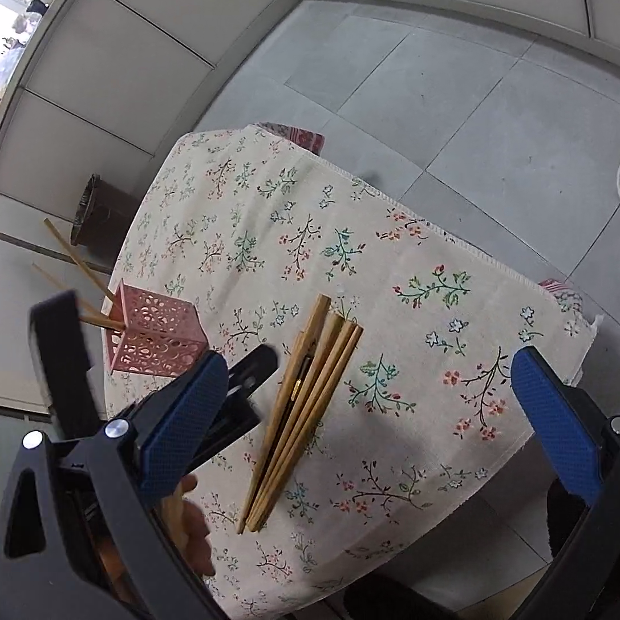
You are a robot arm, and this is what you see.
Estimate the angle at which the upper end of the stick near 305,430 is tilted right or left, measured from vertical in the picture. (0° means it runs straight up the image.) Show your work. Ends: upper 359,326; lower 251,531
Result: 28° right
